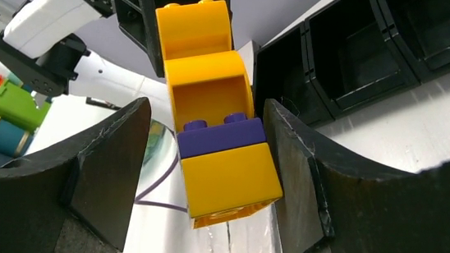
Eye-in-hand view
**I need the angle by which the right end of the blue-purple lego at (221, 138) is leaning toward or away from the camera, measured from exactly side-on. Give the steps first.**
Ends: right (263, 128); left (178, 147)
Axis, left to right (right, down, forward): [0.97, -0.21, 0.10]
Result: Away by 5°

